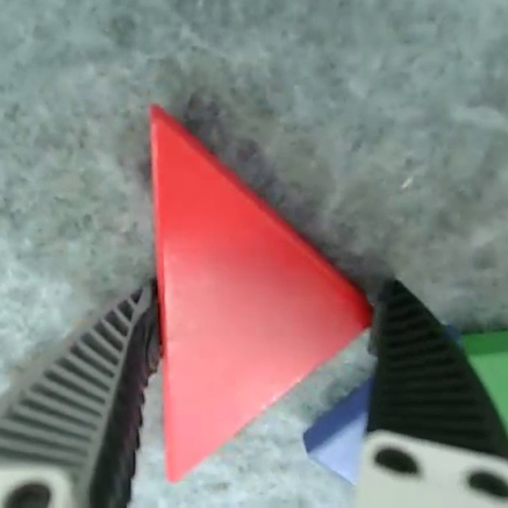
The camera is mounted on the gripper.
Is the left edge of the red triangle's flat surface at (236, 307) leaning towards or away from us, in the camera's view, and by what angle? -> 7 degrees towards
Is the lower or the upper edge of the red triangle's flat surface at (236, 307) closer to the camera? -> upper
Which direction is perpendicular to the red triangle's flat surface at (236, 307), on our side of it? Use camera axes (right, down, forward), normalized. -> x=0.13, y=0.47, z=-0.87
